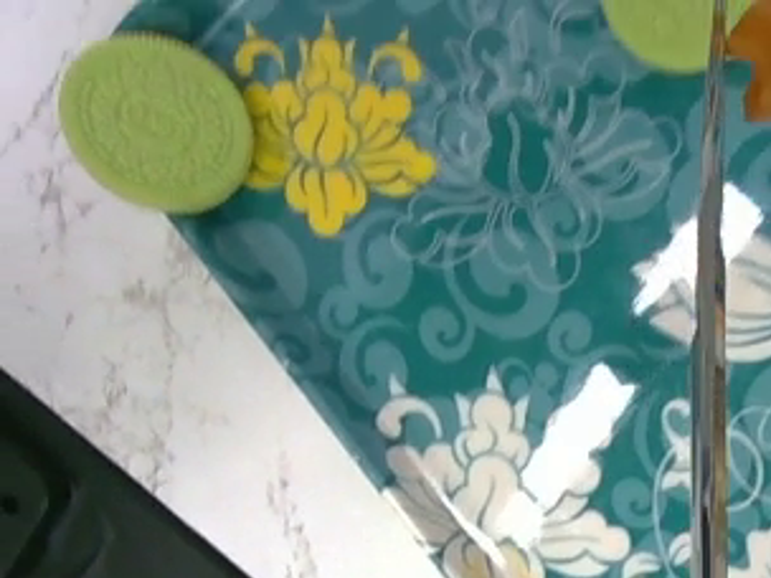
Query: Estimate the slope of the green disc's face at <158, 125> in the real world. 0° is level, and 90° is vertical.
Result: 26°
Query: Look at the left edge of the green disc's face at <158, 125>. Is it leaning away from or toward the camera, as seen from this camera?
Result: away
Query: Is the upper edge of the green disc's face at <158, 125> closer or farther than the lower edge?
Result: farther
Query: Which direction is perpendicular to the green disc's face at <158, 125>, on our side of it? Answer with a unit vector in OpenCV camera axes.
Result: (-0.08, -0.18, -0.98)
